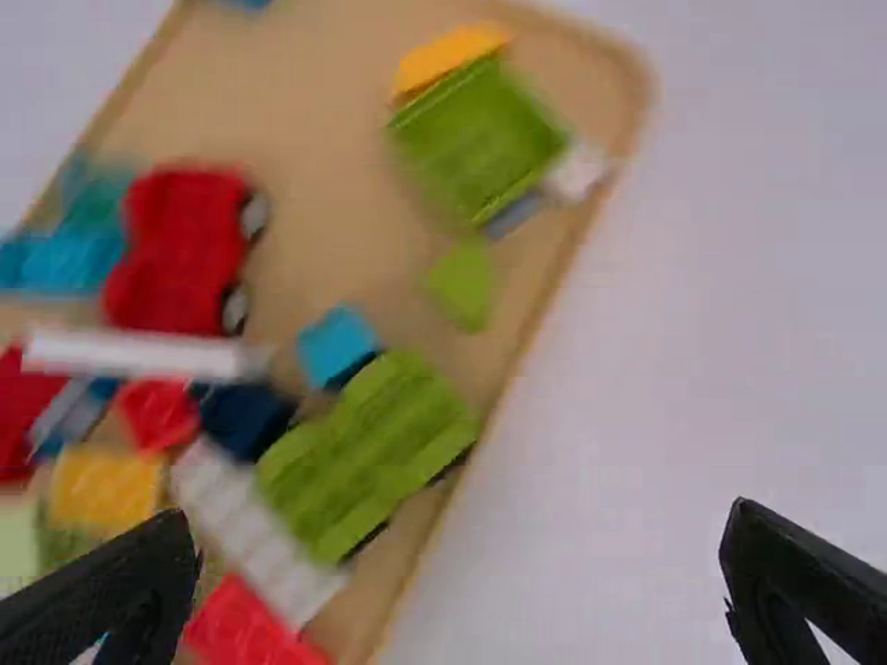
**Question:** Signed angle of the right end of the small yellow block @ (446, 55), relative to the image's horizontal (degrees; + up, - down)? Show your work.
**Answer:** Ends: right (507, 23); left (387, 86)
Result: 28

